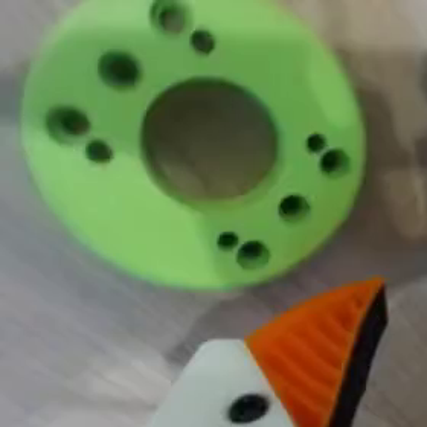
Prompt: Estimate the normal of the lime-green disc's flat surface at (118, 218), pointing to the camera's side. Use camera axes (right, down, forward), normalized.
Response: (0.02, 0.25, -0.97)

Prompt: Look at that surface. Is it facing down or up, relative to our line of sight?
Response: down

